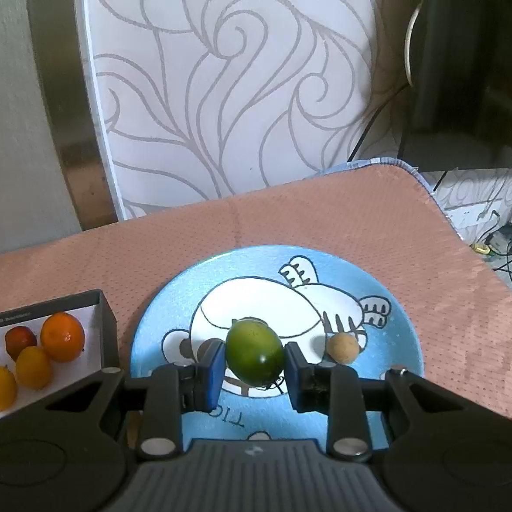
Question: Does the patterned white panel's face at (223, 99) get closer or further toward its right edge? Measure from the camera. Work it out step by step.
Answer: Normal (right, down, forward): x=0.33, y=0.63, z=-0.70
Result: further

